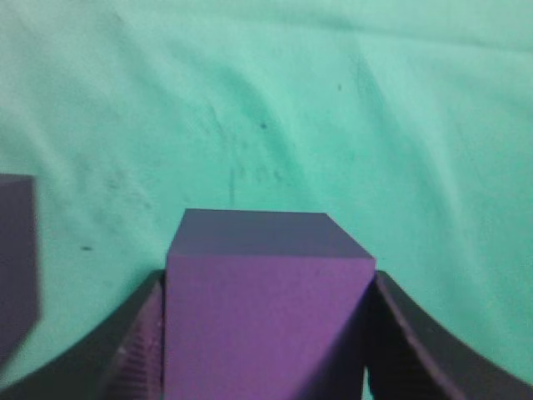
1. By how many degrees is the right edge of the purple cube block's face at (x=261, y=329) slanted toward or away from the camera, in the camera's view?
7 deg away
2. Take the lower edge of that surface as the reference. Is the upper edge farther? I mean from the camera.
no
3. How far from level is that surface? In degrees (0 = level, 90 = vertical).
1 deg
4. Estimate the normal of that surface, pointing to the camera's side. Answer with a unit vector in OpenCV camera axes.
x=0.12, y=0.16, z=-0.98
